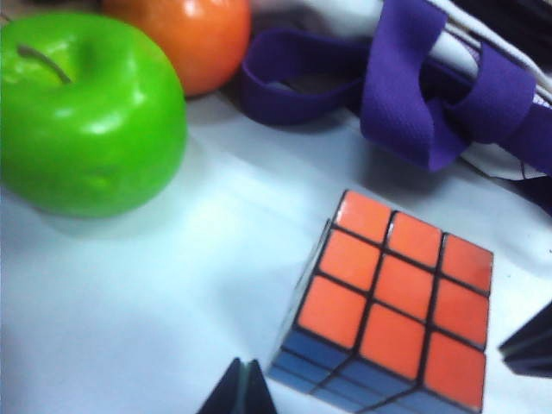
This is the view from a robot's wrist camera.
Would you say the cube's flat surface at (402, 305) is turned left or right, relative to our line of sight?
Right.
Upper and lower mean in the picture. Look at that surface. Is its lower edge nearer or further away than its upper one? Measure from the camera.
Nearer.
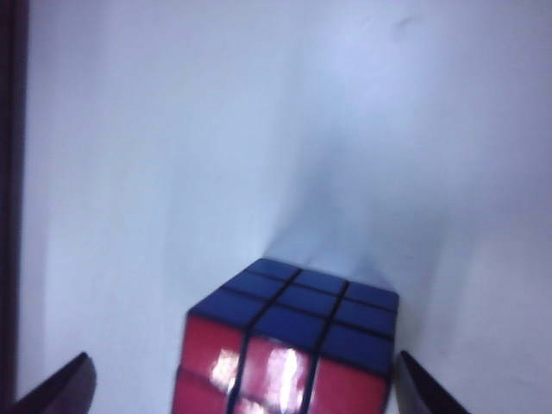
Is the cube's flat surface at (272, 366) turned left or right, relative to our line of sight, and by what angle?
Left by 24 degrees.
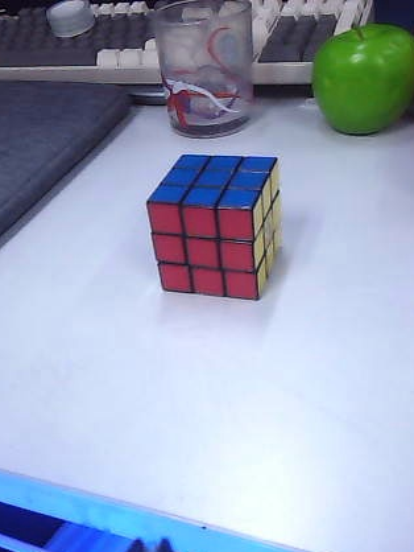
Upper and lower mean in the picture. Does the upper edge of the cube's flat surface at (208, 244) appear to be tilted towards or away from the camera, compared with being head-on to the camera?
Towards.
